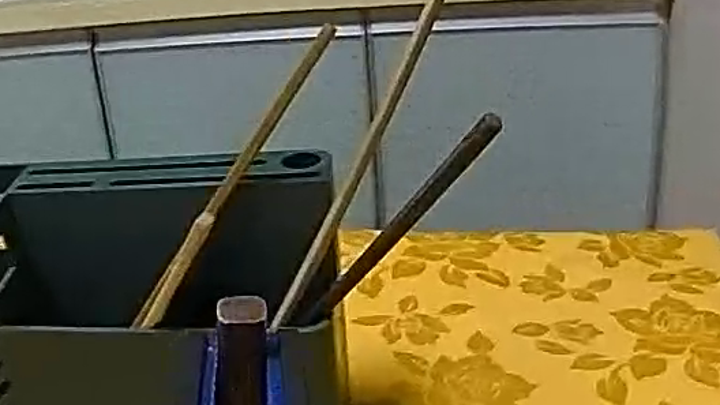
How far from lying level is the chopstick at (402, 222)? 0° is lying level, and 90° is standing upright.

52°

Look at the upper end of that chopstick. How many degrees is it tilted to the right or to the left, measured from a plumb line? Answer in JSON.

{"direction": "right", "degrees": 35}

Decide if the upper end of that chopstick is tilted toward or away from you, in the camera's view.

Toward

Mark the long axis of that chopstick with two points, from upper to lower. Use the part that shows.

(498, 115) and (303, 328)

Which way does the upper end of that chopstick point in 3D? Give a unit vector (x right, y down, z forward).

x=0.51, y=-0.60, z=-0.62

